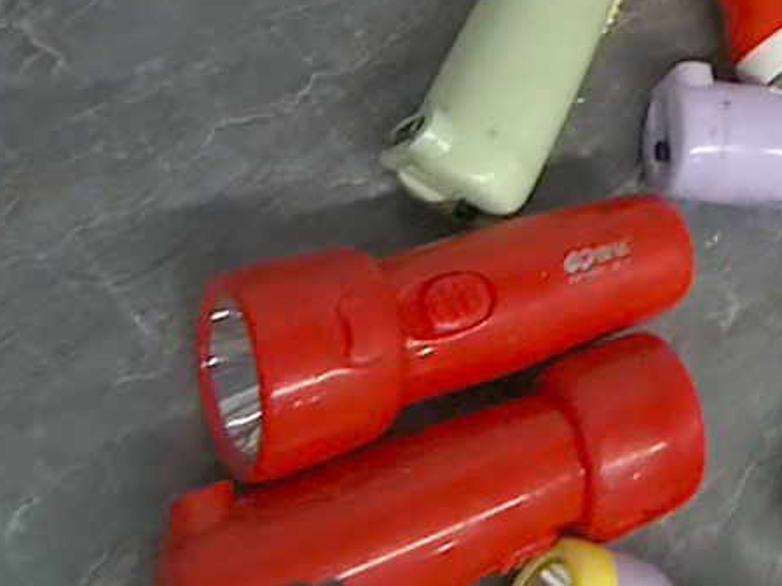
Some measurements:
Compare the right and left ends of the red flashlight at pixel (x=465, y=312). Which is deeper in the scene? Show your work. Ends: right (x=689, y=231); left (x=203, y=406)
Axis, left to right (right, down, forward): x=0.88, y=-0.24, z=0.42
Result: The right end
